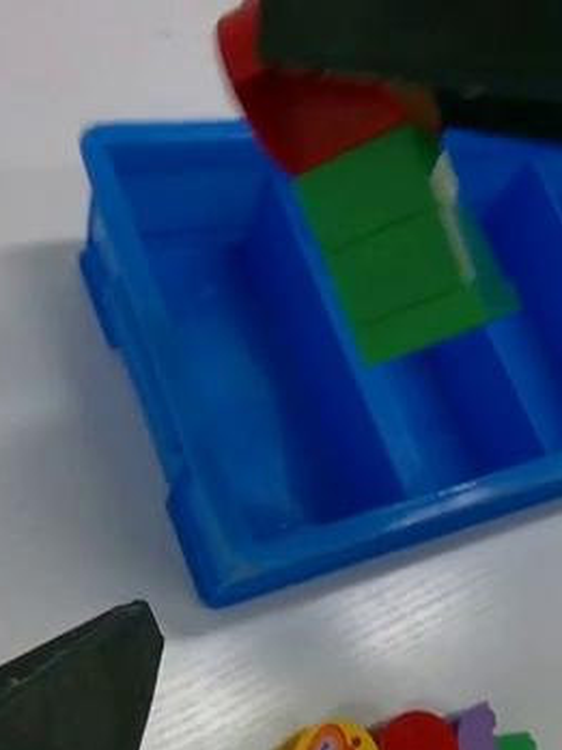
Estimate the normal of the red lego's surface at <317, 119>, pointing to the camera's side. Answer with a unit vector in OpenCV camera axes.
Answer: x=-0.20, y=0.58, z=-0.79
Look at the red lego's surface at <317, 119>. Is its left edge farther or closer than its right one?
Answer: farther
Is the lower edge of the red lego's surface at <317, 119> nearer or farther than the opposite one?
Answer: farther
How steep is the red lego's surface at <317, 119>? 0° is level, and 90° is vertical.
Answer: 70°
